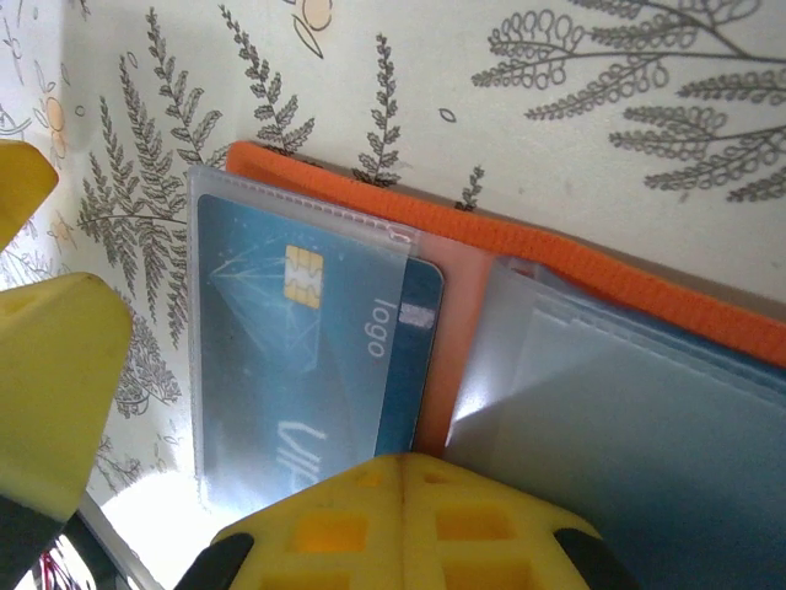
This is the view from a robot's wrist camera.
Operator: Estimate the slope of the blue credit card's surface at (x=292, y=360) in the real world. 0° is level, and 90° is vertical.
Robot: 7°
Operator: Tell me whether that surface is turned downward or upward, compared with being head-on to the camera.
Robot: Downward
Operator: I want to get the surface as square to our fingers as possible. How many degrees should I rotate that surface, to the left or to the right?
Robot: Turn it 29° to the right
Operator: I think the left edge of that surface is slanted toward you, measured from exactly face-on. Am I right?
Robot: No
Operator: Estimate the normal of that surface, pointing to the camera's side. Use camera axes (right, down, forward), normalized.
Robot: (-0.49, 0.26, -0.83)
